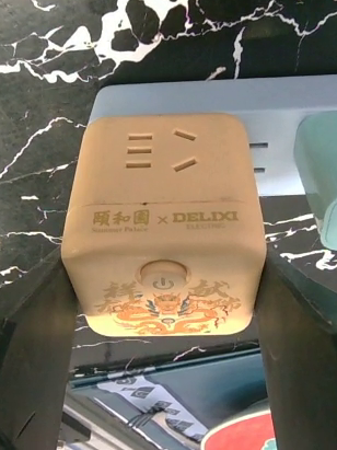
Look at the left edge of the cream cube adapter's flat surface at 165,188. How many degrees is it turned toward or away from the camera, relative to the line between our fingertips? Away from the camera by 2 degrees.
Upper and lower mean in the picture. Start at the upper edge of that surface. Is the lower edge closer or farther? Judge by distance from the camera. Closer.
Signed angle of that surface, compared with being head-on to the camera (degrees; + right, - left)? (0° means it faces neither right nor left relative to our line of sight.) -4
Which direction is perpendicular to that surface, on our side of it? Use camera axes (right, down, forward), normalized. x=-0.05, y=-0.58, z=-0.82
